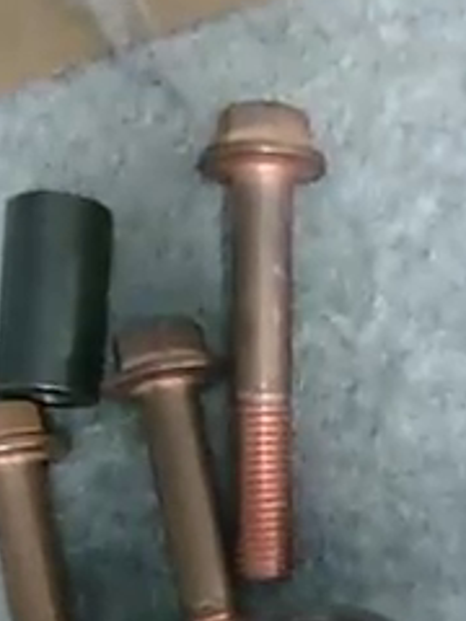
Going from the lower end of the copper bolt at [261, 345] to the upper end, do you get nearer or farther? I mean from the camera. farther
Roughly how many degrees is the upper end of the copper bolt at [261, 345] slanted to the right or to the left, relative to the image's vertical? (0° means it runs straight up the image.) 0°
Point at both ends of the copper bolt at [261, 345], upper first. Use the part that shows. [259, 101] and [263, 578]
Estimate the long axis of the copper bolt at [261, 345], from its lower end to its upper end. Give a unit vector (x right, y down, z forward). [0.00, -0.99, 0.17]
